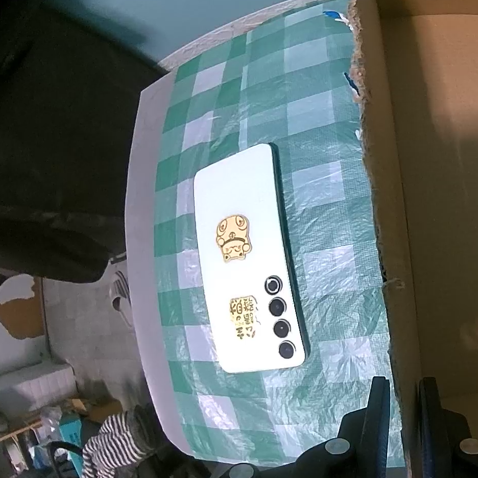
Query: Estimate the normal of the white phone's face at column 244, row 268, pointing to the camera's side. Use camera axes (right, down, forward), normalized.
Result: x=-0.55, y=-0.09, z=-0.83
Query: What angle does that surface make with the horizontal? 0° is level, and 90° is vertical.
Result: 0 deg
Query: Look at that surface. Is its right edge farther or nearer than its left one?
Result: nearer
